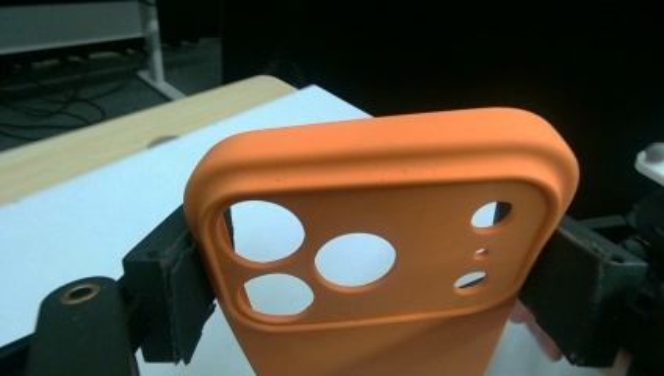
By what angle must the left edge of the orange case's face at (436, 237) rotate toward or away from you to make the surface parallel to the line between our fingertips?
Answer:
turn it away from me by 2 degrees
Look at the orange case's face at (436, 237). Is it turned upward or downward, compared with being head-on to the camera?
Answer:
downward
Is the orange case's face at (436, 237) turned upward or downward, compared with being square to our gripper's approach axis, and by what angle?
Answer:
downward by 18 degrees
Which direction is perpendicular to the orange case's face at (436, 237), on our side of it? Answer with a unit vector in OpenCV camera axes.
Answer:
x=0.03, y=0.57, z=-0.82
